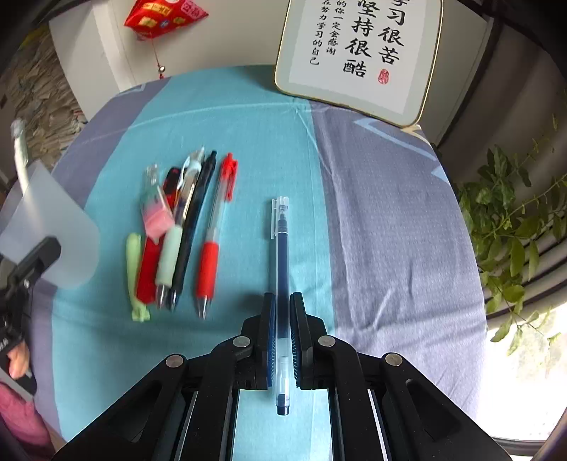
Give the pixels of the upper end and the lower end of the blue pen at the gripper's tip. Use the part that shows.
(280, 196) and (284, 415)
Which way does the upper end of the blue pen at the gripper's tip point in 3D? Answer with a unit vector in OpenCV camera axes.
[-0.02, -0.88, 0.47]
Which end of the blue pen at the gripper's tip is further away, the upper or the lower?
upper
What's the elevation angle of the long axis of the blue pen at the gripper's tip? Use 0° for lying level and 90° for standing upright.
0°
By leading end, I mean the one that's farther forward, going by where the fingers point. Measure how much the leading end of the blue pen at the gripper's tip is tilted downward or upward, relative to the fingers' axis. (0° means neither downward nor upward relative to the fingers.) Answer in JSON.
{"direction": "up", "degrees": 50}
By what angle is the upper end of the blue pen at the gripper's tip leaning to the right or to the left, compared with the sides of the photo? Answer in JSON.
{"direction": "left", "degrees": 1}
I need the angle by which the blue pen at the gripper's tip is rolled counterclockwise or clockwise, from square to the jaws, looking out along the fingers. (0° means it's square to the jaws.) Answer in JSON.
{"direction": "CCW", "degrees": 2}
